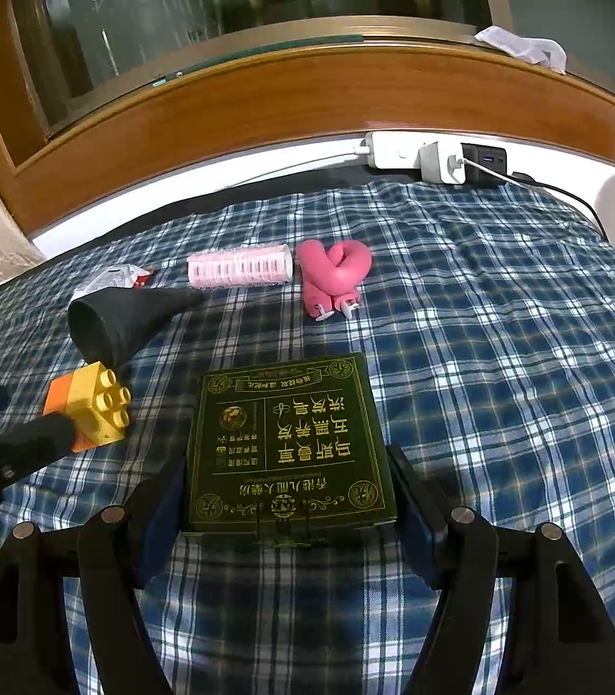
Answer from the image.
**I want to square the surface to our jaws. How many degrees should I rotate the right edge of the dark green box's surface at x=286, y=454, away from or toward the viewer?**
Turn it 7 degrees away from the viewer

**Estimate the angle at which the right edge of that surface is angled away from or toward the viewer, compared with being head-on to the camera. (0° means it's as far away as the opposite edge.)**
8 degrees toward

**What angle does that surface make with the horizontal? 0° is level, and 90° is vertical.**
4 degrees

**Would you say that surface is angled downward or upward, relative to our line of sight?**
Up

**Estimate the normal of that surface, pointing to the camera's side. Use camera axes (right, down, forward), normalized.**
x=-0.08, y=-0.68, z=-0.72

